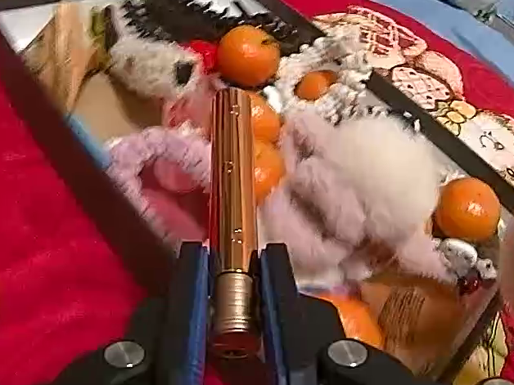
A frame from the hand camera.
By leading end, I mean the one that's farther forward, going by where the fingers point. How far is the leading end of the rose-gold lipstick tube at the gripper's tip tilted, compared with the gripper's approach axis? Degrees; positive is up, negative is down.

31

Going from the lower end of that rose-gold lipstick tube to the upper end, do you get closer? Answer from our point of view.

nope

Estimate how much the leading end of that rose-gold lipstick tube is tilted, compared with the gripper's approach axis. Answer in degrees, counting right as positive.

0

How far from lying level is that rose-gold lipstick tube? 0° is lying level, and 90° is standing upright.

6°

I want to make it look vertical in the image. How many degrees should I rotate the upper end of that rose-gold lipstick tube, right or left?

turn it right by 1°

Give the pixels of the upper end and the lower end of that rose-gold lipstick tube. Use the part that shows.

column 231, row 87 and column 235, row 356

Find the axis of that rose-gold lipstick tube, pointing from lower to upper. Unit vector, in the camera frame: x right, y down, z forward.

(-0.04, -0.81, 0.58)

